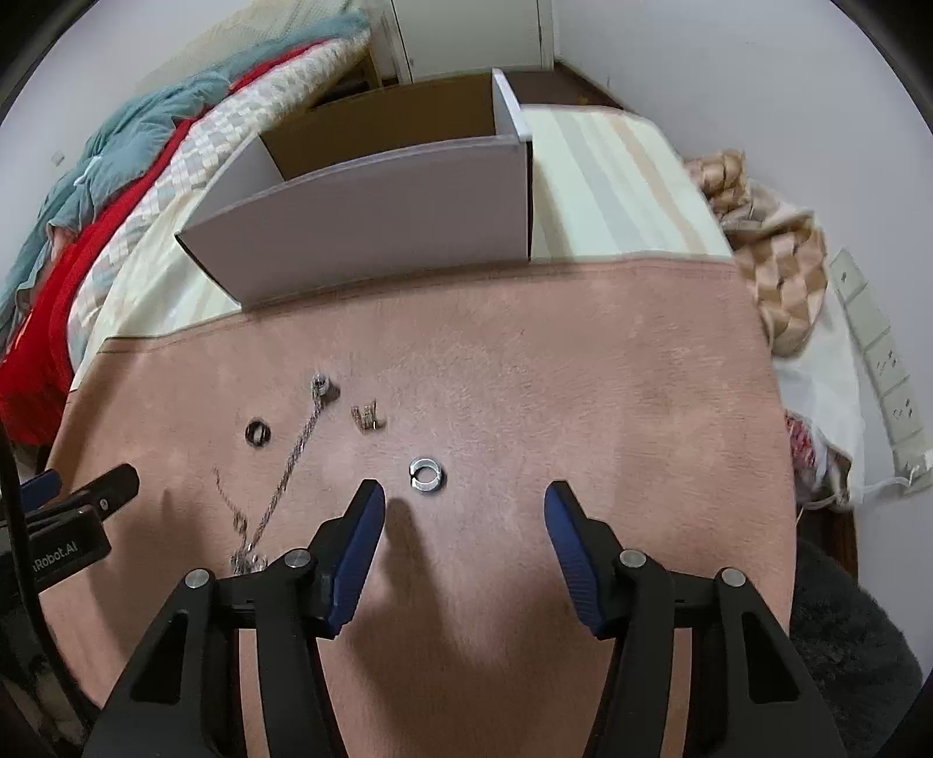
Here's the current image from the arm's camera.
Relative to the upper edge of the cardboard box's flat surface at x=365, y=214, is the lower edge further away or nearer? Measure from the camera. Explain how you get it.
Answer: Normal (right, down, forward): x=0.03, y=0.89, z=-0.45
Result: further away
